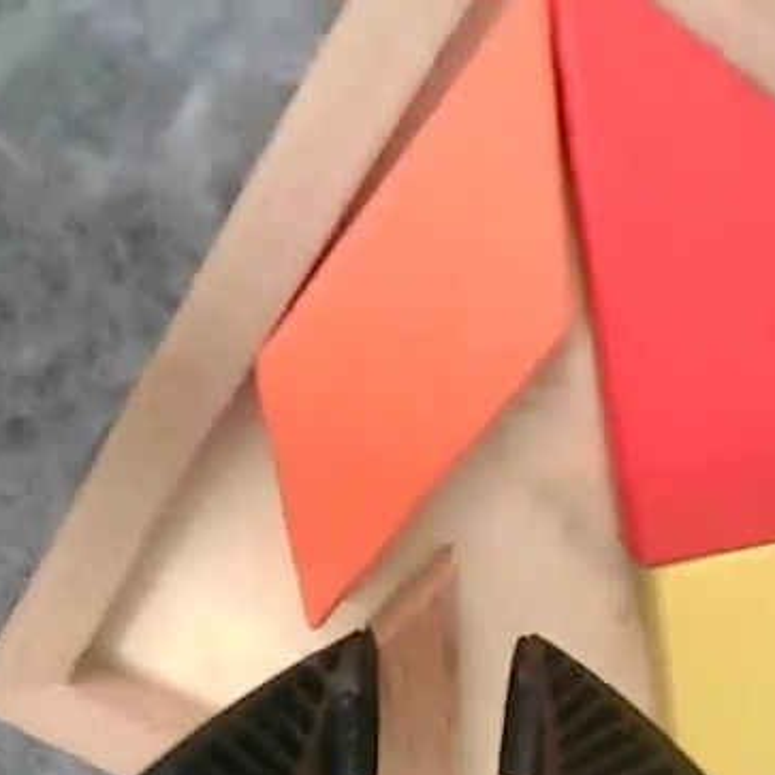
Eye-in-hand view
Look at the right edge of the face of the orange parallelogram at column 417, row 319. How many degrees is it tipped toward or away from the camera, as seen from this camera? 4° toward the camera
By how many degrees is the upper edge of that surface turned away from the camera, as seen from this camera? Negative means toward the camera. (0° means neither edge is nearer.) -8
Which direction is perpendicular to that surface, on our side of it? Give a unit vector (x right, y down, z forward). x=-0.10, y=0.21, z=-0.97
